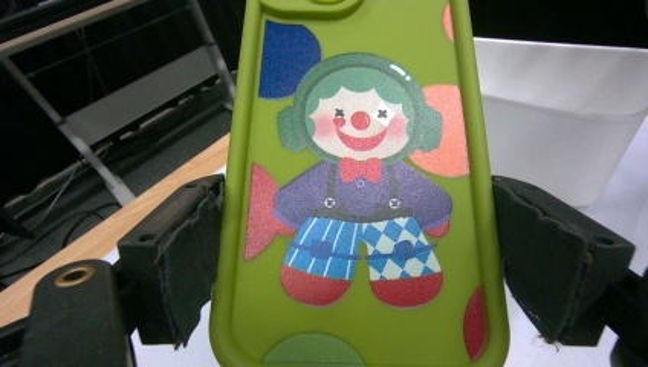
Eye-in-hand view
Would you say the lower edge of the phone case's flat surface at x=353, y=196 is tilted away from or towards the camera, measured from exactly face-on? Towards the camera.
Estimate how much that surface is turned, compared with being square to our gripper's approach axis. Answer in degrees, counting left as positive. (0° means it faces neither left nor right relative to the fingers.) 0
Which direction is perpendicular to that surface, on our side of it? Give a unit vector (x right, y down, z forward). (0.00, -0.28, -0.96)
